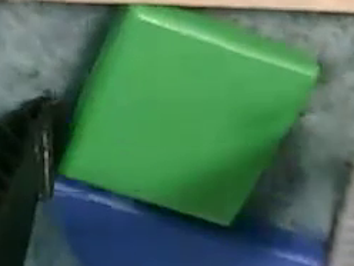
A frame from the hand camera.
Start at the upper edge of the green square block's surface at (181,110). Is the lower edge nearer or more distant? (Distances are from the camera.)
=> More distant.
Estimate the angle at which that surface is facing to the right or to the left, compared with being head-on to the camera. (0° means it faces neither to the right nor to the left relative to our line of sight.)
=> 8° right.
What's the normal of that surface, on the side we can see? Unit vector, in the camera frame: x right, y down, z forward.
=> [0.11, 0.57, -0.82]
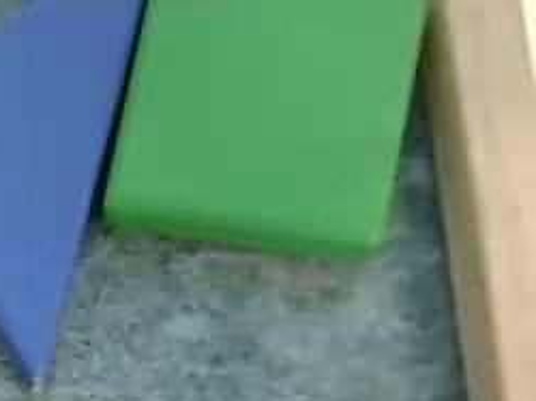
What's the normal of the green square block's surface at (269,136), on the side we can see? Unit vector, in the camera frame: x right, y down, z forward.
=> [0.21, -0.38, -0.90]
